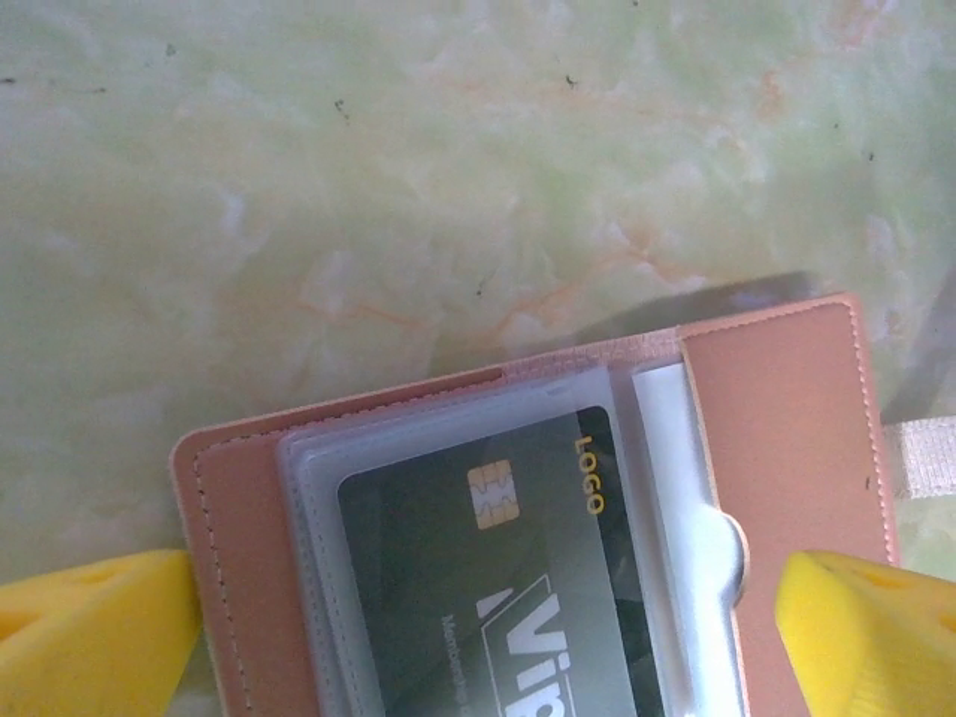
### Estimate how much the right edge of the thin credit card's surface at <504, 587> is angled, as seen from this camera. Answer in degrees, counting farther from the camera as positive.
27

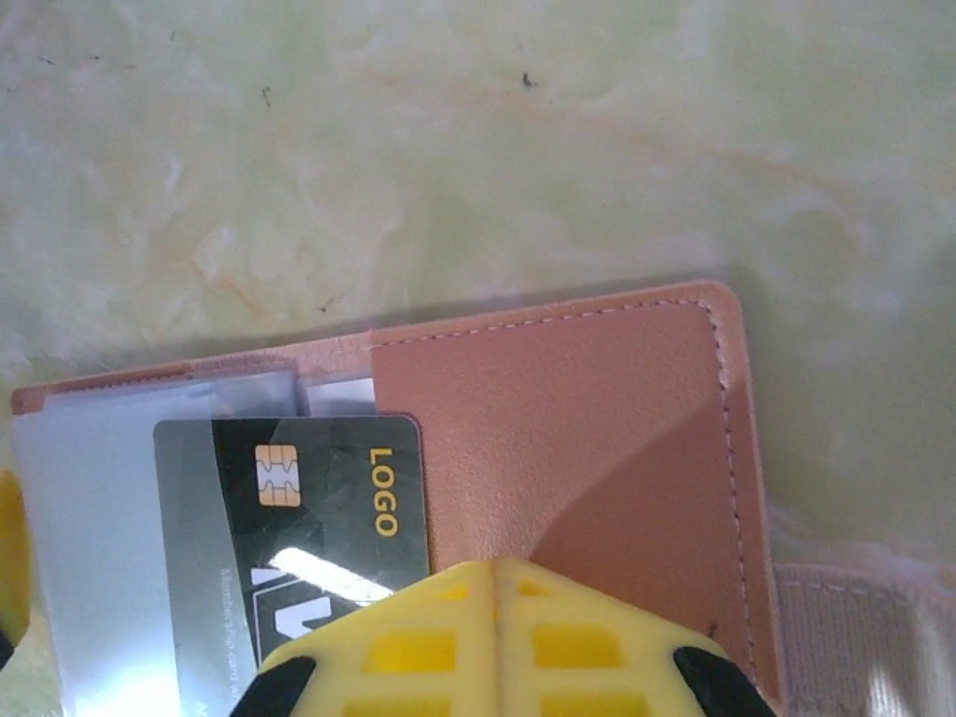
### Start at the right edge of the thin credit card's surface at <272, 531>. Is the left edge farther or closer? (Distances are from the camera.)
farther

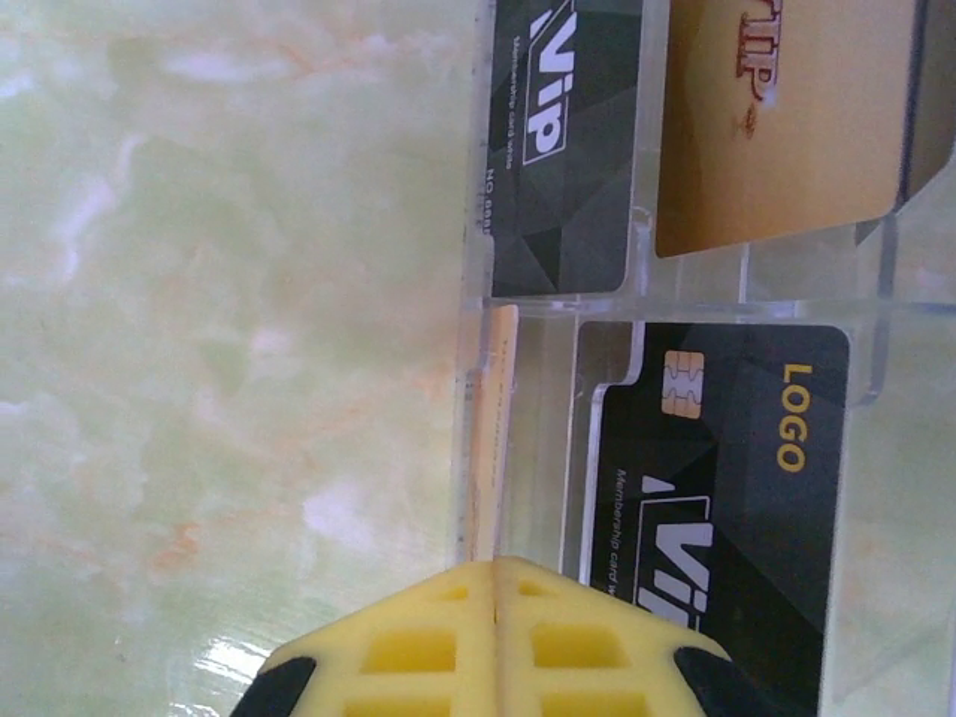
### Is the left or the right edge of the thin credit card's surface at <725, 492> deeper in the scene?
left

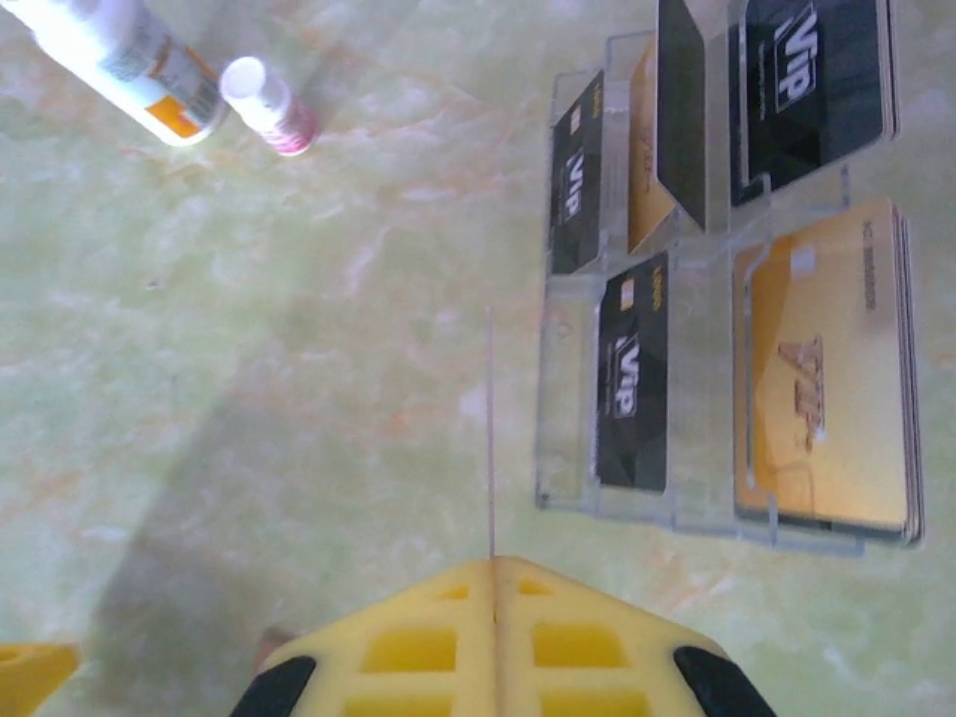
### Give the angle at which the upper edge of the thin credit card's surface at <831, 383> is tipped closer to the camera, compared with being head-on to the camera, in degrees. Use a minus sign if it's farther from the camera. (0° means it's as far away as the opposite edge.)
-8

